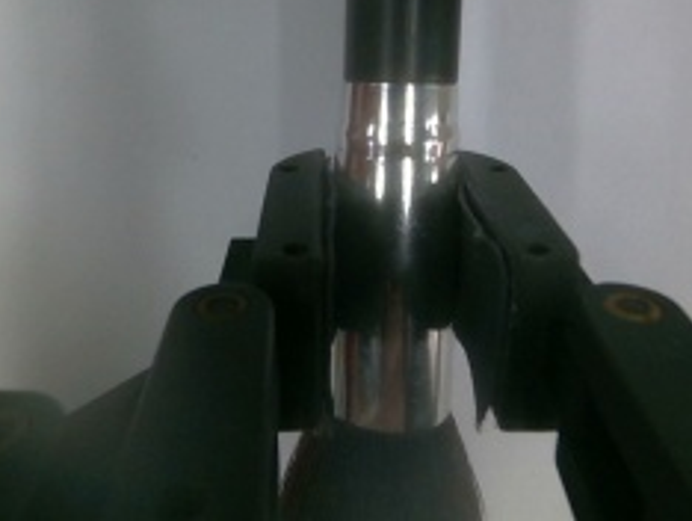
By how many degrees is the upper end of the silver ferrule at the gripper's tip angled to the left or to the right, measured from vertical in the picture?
Right by 3°.
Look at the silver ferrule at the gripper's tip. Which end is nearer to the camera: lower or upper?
Upper.
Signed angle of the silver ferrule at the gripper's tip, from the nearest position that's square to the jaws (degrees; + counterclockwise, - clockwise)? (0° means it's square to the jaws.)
-1
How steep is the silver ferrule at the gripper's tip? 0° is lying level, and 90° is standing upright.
6°.
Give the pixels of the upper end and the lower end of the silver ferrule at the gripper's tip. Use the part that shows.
(402, 82) and (384, 431)
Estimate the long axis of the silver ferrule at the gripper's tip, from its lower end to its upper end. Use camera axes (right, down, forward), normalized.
x=0.04, y=-0.95, z=-0.30
